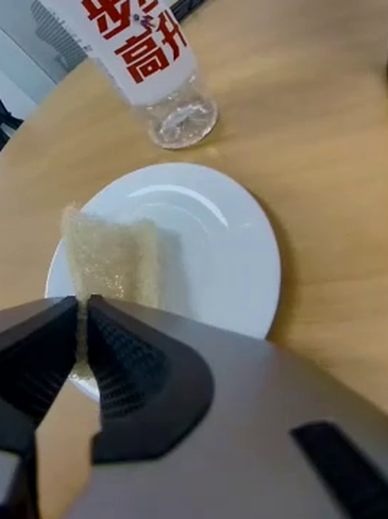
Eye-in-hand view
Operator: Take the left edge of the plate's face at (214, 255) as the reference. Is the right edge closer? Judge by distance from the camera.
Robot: yes
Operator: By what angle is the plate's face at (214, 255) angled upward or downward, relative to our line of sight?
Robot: 16° upward
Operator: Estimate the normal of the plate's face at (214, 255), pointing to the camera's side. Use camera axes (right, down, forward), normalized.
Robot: (-0.34, -0.26, -0.90)
